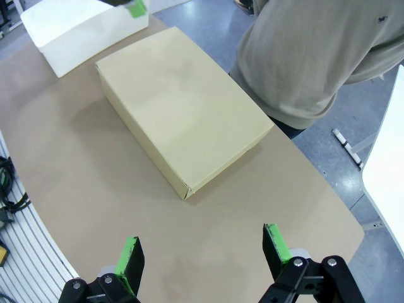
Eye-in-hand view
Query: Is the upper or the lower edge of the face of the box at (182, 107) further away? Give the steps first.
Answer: Normal (right, down, forward): (0.15, -0.35, -0.92)
Result: upper
